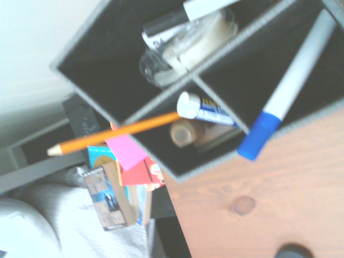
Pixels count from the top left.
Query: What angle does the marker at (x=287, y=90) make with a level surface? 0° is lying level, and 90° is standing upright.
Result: 36 degrees
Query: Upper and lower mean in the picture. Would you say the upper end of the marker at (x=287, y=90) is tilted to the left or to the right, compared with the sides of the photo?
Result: Right
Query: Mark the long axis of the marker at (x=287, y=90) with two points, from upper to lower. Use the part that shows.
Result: (x=333, y=13) and (x=246, y=158)
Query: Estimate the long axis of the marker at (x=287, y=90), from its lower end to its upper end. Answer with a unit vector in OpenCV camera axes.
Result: x=0.52, y=-0.85, z=0.05
